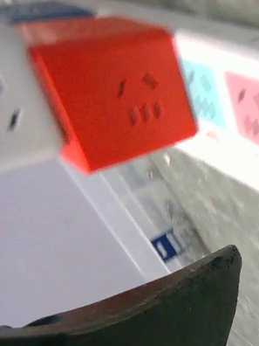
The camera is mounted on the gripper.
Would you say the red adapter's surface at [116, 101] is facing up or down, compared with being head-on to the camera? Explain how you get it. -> Normal (right, down, forward): [0.42, 0.29, -0.86]
Result: Down
